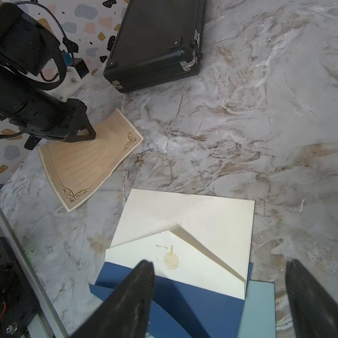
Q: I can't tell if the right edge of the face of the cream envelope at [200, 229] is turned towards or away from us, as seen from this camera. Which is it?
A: Towards.
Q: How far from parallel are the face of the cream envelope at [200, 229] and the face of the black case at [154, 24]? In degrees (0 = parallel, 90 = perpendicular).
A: 1°.
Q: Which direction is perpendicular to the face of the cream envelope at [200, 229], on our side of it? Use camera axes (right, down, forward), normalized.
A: (-0.51, -0.39, -0.76)
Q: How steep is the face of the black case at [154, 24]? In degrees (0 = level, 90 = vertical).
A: 0°.
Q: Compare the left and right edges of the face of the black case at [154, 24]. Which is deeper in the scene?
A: Left.
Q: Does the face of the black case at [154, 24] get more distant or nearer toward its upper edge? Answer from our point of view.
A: More distant.
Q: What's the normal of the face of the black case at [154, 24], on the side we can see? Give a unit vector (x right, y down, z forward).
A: (-0.52, -0.38, -0.77)
